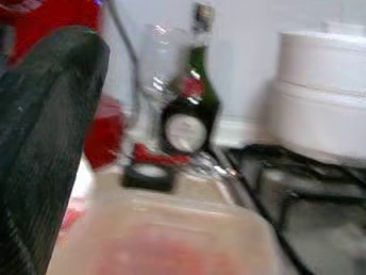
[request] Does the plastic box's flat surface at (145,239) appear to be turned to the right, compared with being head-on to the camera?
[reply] Yep.
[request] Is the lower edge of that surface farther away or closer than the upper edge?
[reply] Closer.
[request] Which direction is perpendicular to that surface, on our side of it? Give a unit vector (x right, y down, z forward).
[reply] (0.19, -0.93, -0.32)
